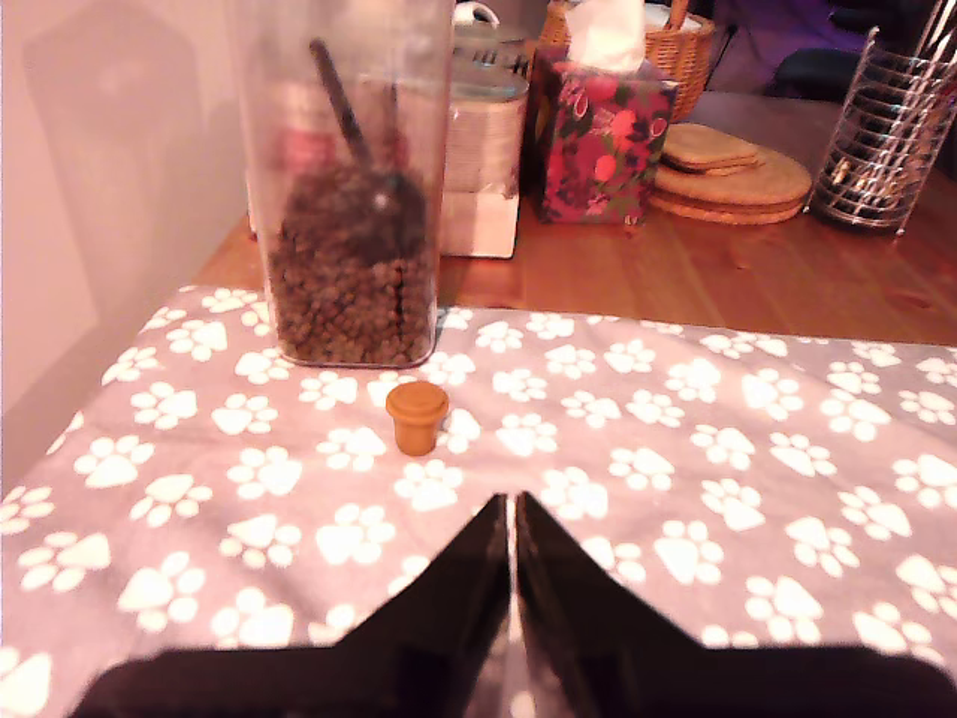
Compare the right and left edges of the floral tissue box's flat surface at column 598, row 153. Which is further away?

the right edge

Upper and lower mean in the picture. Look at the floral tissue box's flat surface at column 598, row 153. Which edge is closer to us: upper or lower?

the upper edge

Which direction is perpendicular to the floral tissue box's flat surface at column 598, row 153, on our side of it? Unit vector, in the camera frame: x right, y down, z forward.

x=0.11, y=0.60, z=-0.80

